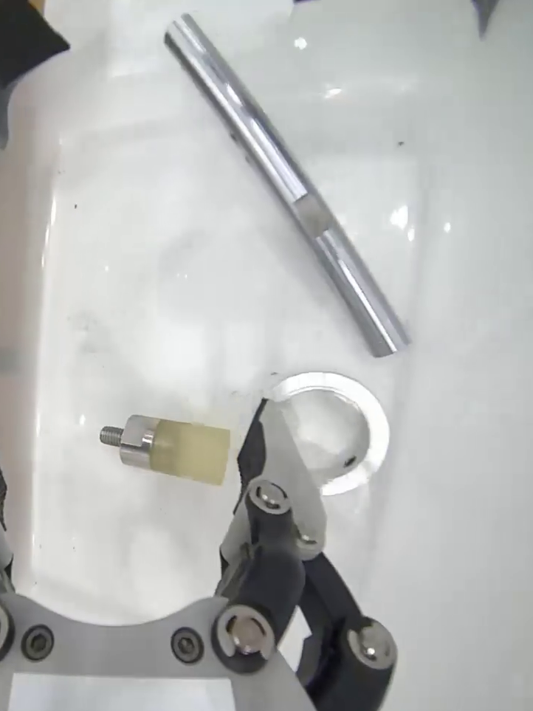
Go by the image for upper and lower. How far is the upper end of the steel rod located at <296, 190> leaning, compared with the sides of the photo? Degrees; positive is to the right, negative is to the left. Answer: -33
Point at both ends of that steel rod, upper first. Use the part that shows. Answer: <176, 17> and <394, 353>
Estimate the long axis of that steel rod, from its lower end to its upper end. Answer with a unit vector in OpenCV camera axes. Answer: (-0.49, -0.87, -0.10)
